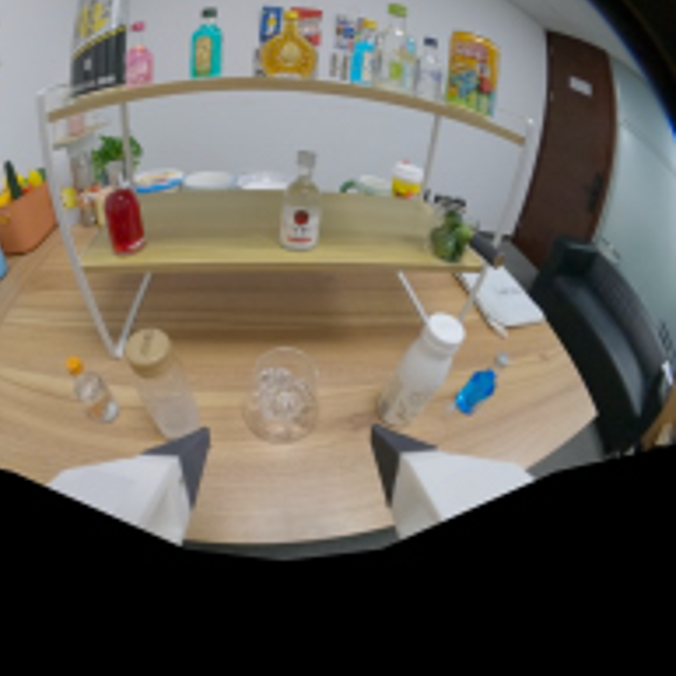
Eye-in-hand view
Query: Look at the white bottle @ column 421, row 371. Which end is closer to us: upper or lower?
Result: The upper end
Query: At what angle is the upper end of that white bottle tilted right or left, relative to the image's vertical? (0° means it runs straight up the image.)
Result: 32 degrees right
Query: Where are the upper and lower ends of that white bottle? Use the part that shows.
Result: column 452, row 317 and column 386, row 422
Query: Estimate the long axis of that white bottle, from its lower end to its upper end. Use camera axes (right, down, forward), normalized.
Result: (0.23, -0.71, -0.66)
